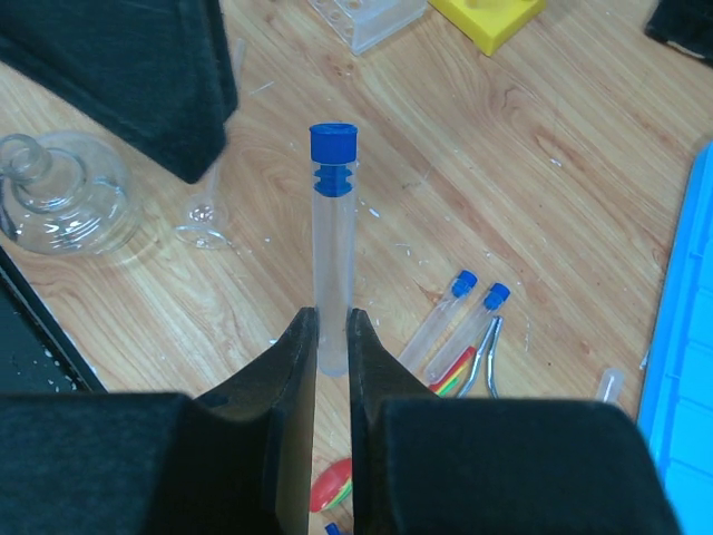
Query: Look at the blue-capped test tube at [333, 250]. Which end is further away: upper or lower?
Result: lower
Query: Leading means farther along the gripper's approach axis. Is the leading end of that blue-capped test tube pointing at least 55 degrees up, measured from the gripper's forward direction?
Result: yes
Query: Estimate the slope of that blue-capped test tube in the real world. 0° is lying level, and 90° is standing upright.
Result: 47 degrees
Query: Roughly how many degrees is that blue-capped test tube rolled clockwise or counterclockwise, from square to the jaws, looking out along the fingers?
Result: 1 degree clockwise
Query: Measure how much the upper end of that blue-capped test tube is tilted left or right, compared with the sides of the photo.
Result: 0 degrees
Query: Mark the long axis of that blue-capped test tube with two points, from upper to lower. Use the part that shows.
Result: [334, 123] and [333, 376]
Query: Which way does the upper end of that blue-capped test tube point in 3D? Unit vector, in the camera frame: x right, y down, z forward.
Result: (0.03, -0.84, -0.55)
